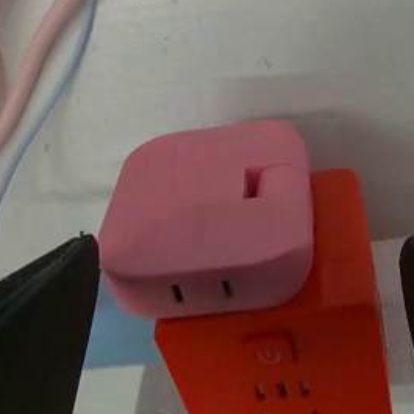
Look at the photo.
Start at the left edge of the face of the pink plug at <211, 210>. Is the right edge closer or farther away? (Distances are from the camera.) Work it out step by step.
Normal (right, down, forward): x=-0.23, y=-0.74, z=-0.63
Result: closer
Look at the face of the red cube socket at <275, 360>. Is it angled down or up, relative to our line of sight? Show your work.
Normal (right, down, forward): x=-0.11, y=0.58, z=-0.81
Result: down
